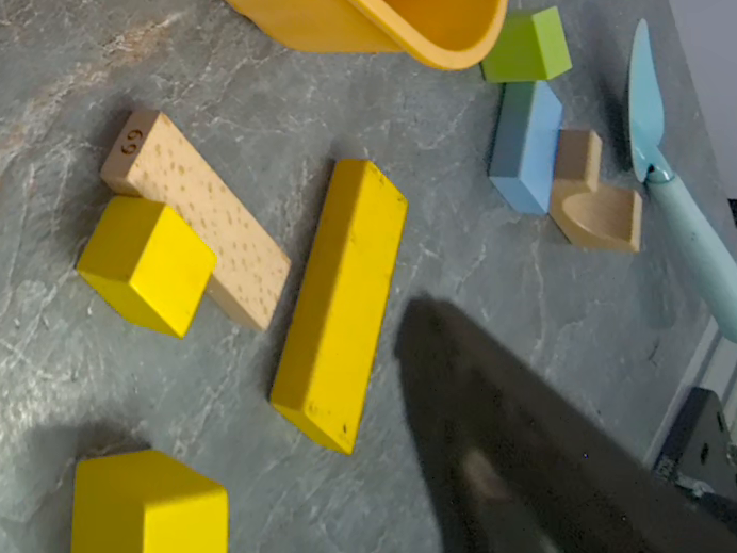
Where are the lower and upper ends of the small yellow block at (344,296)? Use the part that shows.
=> (307,437) and (378,165)
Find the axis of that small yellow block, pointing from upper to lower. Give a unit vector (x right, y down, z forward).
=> (-0.31, 0.90, -0.32)
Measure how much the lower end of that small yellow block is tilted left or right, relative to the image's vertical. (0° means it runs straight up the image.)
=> 15° left
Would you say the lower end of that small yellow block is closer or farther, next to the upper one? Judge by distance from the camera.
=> Closer
